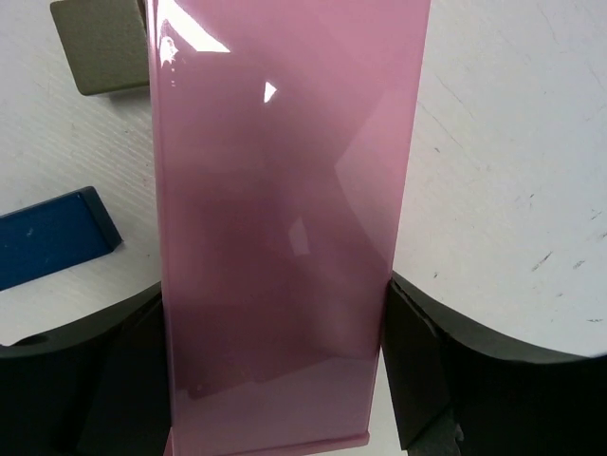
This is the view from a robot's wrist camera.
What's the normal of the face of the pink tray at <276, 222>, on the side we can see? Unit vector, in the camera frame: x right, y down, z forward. (0.24, 0.30, -0.93)
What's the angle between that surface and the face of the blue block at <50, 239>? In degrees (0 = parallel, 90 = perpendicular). 6 deg
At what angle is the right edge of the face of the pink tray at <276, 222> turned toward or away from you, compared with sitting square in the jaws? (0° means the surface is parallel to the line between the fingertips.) away from me by 14 deg
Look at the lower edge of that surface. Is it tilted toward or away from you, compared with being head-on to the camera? away from me
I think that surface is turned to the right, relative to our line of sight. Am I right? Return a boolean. true
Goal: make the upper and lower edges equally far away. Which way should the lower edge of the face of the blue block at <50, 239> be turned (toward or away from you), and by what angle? turn it toward me by 21 deg
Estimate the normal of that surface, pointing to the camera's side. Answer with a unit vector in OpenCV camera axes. (0.13, 0.30, -0.95)
